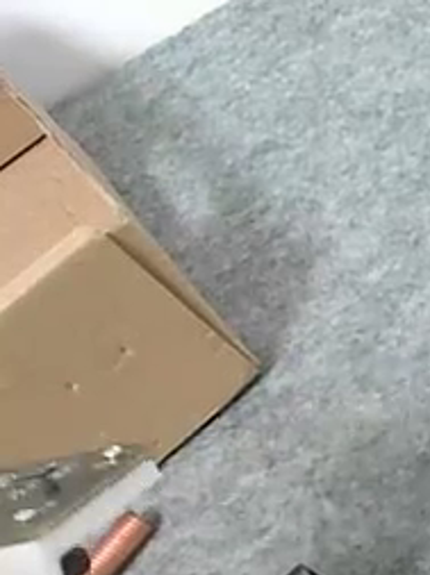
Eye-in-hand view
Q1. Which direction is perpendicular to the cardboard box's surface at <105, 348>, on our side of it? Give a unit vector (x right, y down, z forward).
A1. (0.39, 0.48, -0.79)

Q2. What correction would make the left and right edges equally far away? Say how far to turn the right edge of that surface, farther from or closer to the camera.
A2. Turn it 23 degrees closer to the camera.

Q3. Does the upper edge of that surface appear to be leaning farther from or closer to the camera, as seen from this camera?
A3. Closer.

